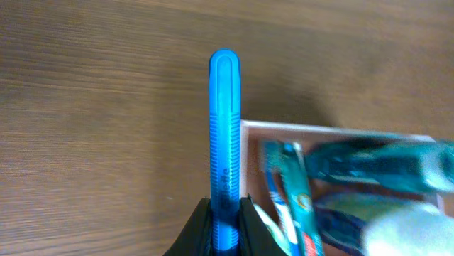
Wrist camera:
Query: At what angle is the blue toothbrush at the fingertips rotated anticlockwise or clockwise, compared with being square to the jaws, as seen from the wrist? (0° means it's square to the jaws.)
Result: anticlockwise by 1 degree
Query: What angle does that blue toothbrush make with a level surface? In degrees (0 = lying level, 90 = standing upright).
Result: 13 degrees
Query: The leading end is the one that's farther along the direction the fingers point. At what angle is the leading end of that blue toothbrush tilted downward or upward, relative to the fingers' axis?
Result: up by 68 degrees
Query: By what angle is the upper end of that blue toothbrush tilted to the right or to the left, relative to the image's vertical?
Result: 0 degrees
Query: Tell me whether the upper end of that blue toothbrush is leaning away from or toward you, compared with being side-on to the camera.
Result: toward
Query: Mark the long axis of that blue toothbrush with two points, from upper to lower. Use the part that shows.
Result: column 224, row 49 and column 225, row 254
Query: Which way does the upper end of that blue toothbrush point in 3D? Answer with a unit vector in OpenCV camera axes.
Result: x=0.00, y=-1.00, z=-0.07
